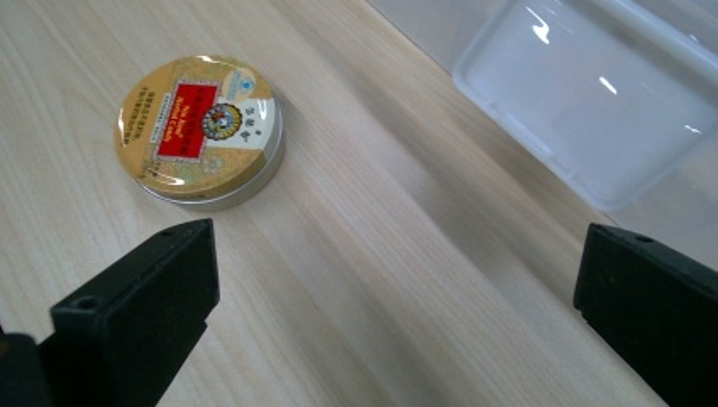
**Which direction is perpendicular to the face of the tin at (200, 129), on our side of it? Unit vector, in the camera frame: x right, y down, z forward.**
(-0.02, -0.35, -0.94)

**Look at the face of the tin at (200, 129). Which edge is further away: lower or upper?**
Upper.

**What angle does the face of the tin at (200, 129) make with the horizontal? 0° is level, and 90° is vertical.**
0°.

